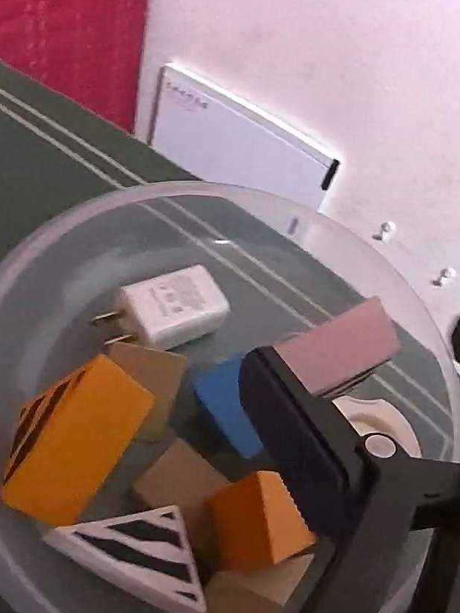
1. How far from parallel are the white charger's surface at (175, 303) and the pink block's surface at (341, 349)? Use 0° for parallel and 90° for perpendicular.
46 deg
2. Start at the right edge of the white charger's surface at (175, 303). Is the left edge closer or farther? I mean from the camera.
Closer
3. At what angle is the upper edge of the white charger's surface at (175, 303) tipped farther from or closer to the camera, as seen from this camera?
Farther by 34 deg
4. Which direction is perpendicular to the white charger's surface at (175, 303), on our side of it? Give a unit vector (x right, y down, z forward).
(0.38, -0.53, -0.75)
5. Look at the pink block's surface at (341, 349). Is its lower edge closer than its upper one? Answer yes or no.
Yes
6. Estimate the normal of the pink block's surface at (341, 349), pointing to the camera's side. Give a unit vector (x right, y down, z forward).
(-0.36, -0.30, -0.88)
